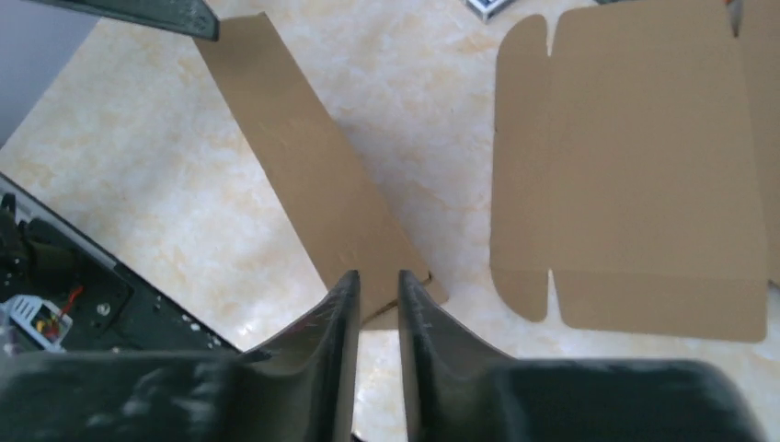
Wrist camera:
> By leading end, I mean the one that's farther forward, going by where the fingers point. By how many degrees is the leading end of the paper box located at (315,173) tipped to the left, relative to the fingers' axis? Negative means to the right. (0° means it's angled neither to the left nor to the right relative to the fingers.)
33
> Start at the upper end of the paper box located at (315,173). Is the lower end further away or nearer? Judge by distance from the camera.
nearer
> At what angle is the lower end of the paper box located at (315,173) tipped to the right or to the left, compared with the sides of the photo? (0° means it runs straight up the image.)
32° right
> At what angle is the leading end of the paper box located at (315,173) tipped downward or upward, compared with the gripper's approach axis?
18° up
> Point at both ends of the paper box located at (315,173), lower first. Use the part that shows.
(396,304) and (222,21)
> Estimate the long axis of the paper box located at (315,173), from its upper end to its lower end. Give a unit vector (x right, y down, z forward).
[0.52, 0.79, -0.32]
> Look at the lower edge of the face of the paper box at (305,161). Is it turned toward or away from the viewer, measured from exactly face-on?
toward
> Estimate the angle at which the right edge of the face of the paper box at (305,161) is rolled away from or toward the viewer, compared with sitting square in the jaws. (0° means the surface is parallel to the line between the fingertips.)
10° away
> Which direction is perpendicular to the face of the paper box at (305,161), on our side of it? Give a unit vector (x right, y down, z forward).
[0.19, -0.48, -0.86]
